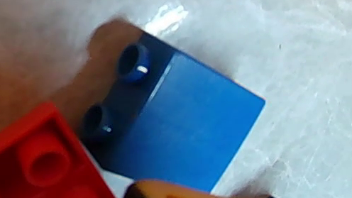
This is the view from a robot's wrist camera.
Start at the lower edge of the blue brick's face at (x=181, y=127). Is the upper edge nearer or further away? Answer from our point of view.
Nearer.
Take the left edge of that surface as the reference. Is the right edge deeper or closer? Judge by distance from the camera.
Deeper.
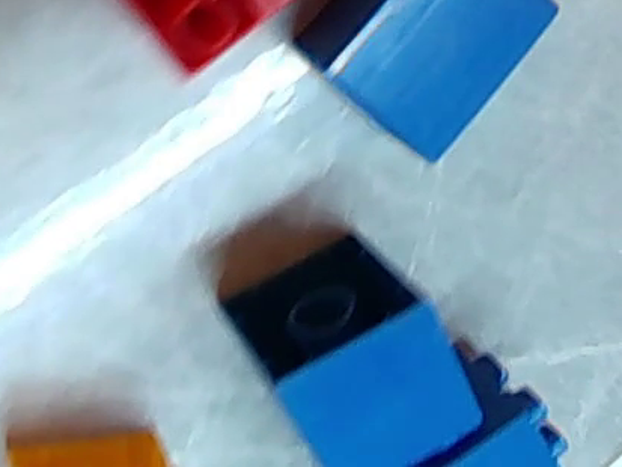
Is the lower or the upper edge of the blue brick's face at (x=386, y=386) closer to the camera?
Upper.
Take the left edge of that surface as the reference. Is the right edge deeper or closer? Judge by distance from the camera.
Deeper.
